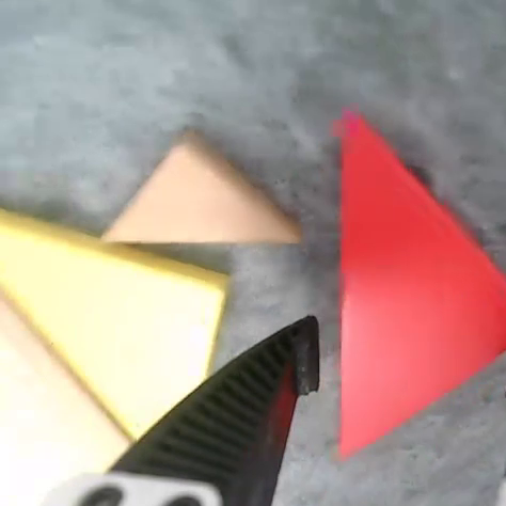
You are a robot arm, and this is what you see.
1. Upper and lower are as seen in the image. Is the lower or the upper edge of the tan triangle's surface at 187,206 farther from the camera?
the lower edge
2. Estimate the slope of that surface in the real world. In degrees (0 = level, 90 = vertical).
9°
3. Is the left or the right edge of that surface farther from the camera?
the left edge
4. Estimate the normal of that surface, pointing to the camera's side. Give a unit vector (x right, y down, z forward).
x=-0.23, y=0.50, z=-0.83
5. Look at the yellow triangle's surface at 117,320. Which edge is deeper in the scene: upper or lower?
the lower edge
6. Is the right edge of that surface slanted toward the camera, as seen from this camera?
yes
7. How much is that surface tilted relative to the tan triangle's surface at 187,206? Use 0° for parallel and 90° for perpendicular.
9°
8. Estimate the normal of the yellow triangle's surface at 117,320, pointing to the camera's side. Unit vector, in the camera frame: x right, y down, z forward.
x=-0.22, y=0.37, z=-0.90
